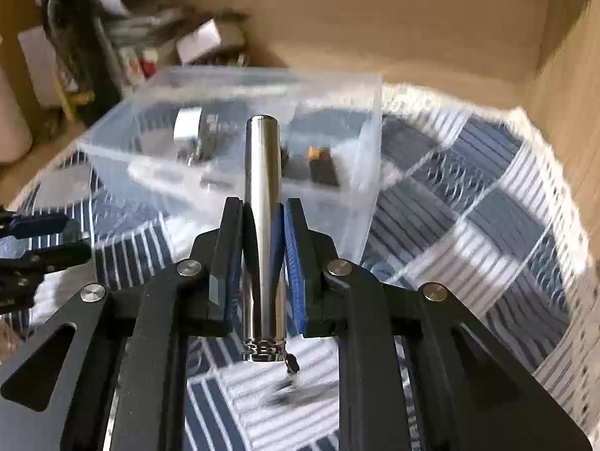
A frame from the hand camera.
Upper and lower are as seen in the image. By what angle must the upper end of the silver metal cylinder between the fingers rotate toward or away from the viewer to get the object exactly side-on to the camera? turn it toward the viewer by 15°
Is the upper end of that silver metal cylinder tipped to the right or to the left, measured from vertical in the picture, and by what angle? 0°
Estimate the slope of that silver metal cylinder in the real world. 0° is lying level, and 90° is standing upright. 21°
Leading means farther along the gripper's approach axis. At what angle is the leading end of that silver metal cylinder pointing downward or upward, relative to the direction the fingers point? up by 43°
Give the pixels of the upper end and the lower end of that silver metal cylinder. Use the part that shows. (x=263, y=115) and (x=263, y=361)
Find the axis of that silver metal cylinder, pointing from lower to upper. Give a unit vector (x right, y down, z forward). (-0.05, -0.96, 0.26)
